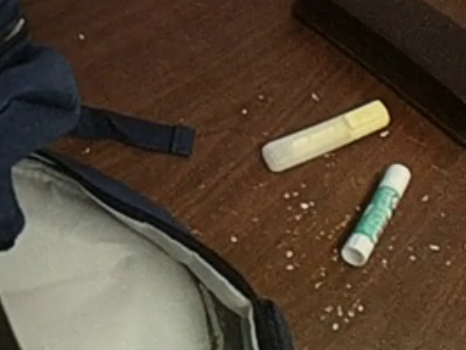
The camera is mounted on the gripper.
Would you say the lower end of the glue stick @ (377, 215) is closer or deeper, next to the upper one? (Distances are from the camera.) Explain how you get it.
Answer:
Ends: lower (348, 264); upper (402, 164)
Axis, upper to lower (right, down, forward): x=-0.53, y=0.63, z=-0.56
Result: closer
